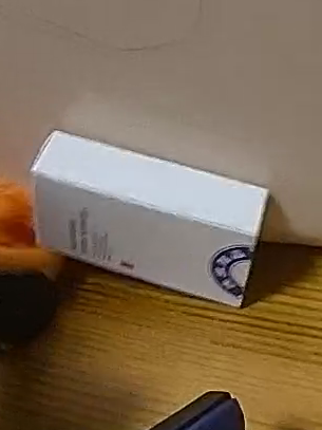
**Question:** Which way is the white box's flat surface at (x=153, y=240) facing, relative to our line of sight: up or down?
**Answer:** Down

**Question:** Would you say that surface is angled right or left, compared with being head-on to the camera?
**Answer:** Left

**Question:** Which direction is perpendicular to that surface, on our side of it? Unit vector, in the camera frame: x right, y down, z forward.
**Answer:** (-0.28, 0.71, -0.65)

